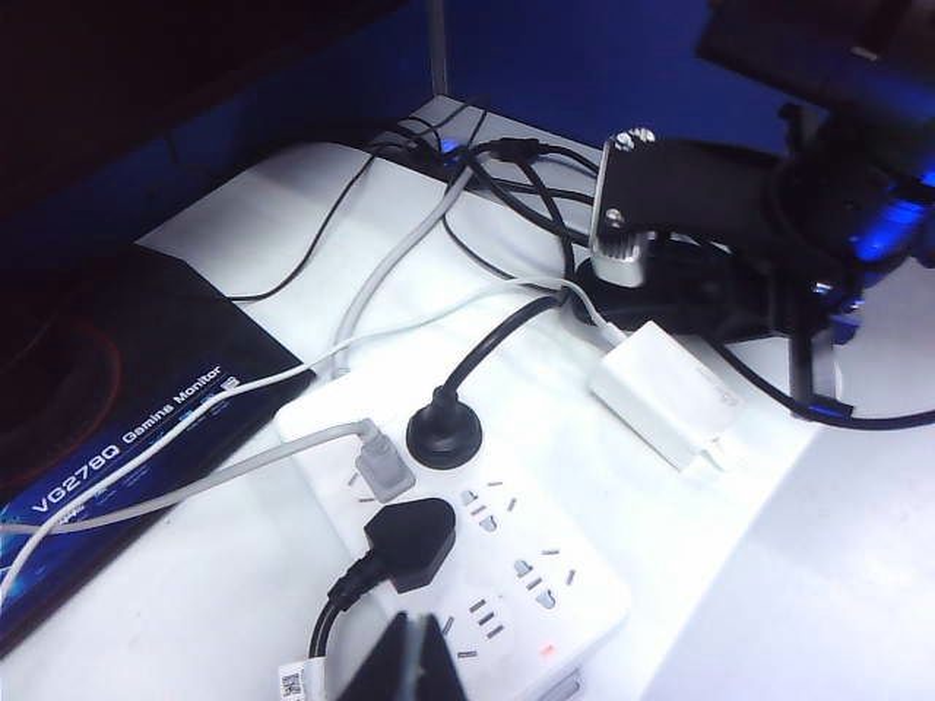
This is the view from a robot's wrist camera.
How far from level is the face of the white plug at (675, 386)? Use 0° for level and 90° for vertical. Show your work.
Normal (right, down, forward): [0.02, -0.45, -0.89]
Up: [-0.06, -0.65, -0.76]
Result: 14°
